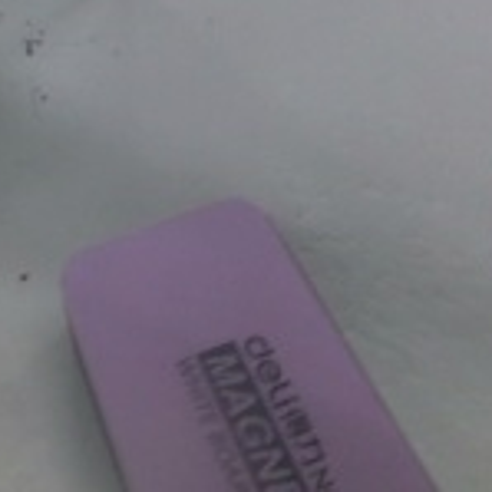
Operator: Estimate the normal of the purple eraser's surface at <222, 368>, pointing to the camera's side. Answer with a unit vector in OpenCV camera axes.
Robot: [0.09, -0.51, -0.86]
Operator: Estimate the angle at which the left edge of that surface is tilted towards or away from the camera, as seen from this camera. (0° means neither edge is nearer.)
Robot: 4° towards.
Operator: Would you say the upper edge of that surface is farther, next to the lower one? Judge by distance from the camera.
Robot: Yes.
